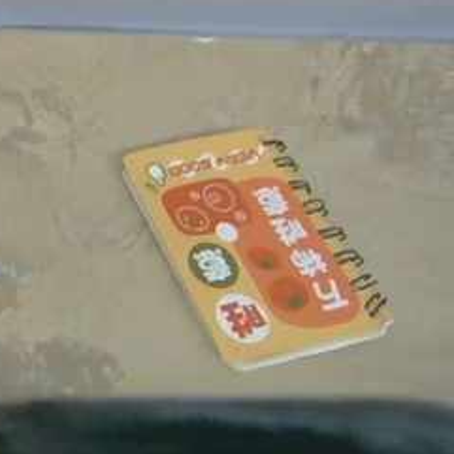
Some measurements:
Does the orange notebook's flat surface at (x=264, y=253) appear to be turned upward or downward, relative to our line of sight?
Up.
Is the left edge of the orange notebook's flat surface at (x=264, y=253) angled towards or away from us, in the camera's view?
Towards.
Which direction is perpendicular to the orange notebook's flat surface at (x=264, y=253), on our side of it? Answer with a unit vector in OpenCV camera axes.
x=0.48, y=-0.37, z=-0.79
